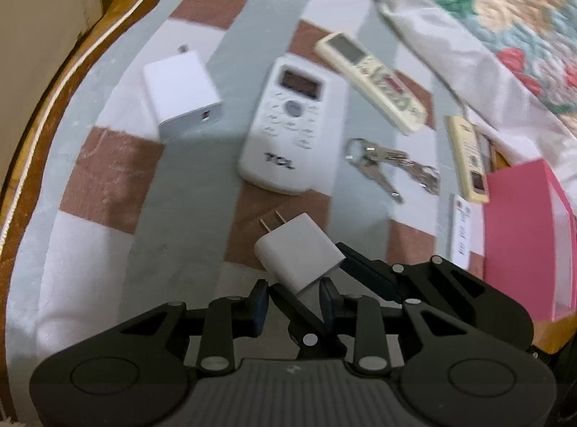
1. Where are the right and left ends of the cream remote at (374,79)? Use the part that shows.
(419,129) and (324,34)
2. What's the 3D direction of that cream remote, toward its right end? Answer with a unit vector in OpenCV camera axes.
[0.72, 0.68, 0.14]
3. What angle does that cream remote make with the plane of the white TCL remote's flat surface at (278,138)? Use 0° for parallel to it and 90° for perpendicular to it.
1°.
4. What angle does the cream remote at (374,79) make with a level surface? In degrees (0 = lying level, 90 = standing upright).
0°.
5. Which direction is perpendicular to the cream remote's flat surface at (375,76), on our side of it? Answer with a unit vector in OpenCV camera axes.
[0.33, -0.17, -0.93]
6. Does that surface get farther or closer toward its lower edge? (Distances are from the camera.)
Closer.
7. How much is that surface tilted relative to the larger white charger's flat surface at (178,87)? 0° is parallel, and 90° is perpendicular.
1°.
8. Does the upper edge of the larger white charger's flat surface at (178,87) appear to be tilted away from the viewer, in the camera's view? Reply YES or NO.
YES
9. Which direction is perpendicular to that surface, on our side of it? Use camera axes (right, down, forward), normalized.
[0.35, -0.19, -0.92]
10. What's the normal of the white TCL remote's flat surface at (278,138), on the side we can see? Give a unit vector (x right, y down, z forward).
[0.36, -0.18, -0.91]
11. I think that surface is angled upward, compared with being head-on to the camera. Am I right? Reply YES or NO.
YES
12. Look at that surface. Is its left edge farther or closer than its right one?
Closer.
